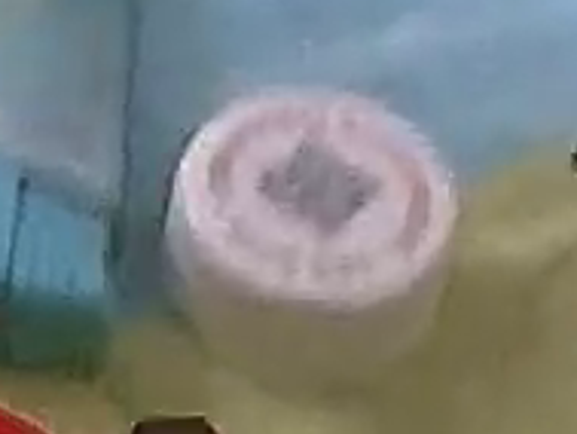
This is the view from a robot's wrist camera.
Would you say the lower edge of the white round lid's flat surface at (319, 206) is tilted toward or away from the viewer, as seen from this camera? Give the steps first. Normal (right, down, forward): (0.17, -0.64, -0.75)
Result: toward
